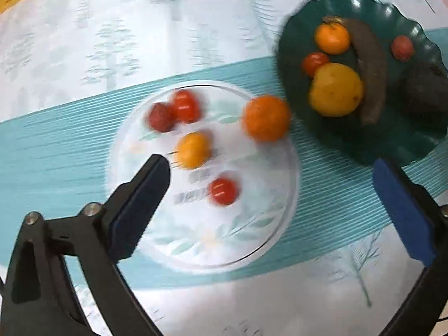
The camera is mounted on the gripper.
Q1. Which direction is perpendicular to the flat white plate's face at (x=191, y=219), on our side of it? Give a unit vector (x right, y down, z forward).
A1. (-0.10, -0.16, -0.98)

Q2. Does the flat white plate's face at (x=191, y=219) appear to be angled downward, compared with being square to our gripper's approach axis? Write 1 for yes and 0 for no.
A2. 0

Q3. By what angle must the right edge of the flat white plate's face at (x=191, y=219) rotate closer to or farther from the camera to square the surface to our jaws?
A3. turn it 3 degrees closer to the camera

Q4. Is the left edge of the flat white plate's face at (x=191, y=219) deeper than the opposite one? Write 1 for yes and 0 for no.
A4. 1

